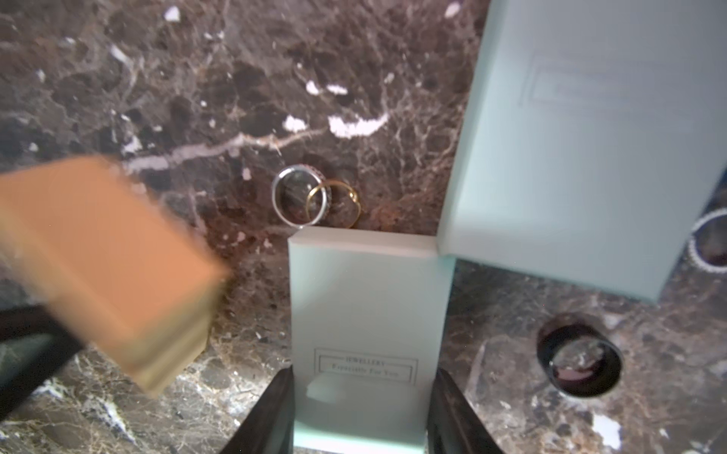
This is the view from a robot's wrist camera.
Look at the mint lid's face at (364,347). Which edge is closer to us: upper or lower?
The upper edge
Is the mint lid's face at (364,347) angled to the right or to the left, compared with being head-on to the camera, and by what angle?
4 deg to the left
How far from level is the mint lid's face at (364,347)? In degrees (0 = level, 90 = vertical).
7 deg
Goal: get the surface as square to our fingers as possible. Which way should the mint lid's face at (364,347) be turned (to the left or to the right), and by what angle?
Turn it 4 deg to the right
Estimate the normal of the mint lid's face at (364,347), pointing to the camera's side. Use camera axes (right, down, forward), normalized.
[-0.05, 0.23, -0.97]
